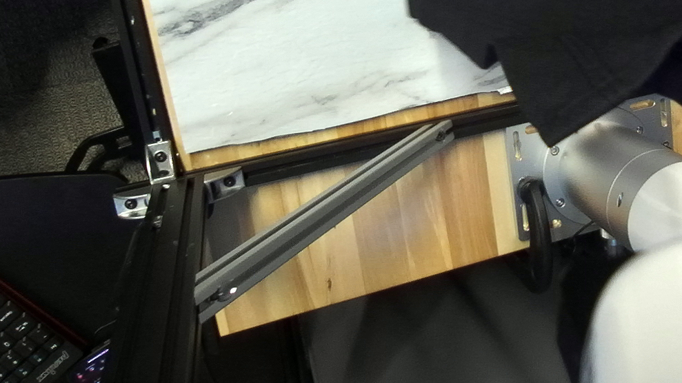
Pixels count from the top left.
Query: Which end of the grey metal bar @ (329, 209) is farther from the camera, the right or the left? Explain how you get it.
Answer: Ends: right (452, 123); left (190, 305)
Axis, left to right (right, down, forward): x=0.60, y=-0.40, z=0.69
Result: right
